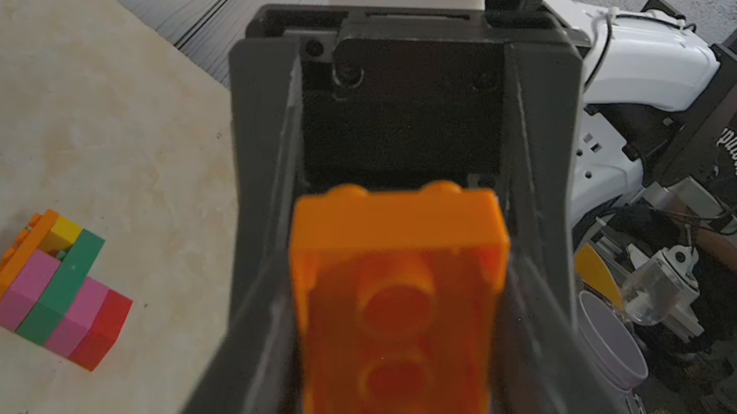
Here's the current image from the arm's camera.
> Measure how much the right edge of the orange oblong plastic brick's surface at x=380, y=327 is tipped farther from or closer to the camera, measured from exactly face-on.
3 degrees farther from the camera.
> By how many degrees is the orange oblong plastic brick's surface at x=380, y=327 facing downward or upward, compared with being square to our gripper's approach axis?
18 degrees upward.
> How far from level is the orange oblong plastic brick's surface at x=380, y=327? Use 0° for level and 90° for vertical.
85 degrees.
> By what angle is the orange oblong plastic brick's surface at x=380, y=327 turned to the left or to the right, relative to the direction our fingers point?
3 degrees to the right.
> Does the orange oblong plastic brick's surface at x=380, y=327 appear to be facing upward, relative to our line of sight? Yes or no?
No.
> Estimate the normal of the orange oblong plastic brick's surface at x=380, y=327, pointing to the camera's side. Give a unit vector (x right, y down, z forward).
(0.02, 0.53, -0.85)
